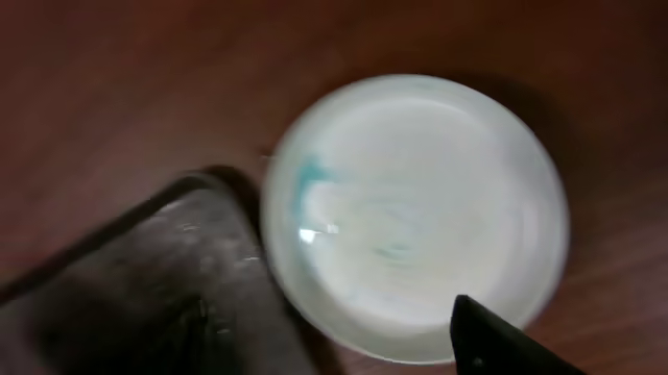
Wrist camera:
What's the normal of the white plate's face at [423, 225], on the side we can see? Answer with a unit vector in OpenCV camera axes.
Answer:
[-0.28, 0.05, -0.96]
